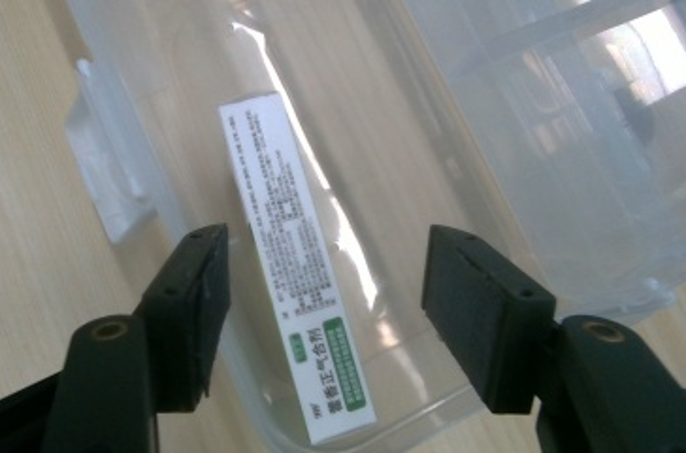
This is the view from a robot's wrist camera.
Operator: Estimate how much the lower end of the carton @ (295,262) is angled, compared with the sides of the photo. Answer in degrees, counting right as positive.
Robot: 16
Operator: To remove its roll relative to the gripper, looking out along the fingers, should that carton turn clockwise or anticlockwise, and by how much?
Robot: Turn it 18 deg clockwise.
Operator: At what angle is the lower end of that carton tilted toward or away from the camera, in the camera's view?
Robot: 0 deg.
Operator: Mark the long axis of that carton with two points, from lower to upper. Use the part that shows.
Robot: (345,436) and (247,99)
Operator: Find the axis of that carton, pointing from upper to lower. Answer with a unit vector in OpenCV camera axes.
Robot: (0.29, 0.96, -0.06)
